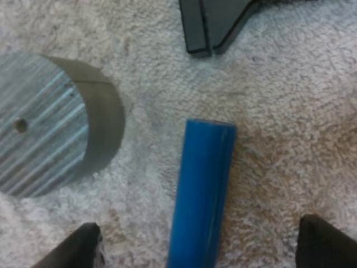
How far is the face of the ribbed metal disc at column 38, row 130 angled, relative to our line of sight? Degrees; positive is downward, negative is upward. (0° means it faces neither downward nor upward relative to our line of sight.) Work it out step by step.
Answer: Normal (right, down, forward): (-0.24, 0.08, -0.97)
Result: 5
